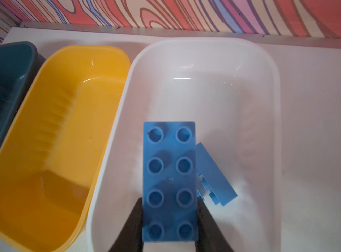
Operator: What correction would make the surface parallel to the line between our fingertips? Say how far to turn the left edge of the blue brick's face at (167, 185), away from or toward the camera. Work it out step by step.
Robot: Normal (right, down, forward): [0.02, -0.12, -0.99]
Line between the fingertips: [1.00, 0.00, 0.04]
Result: turn it 1 degree toward the camera
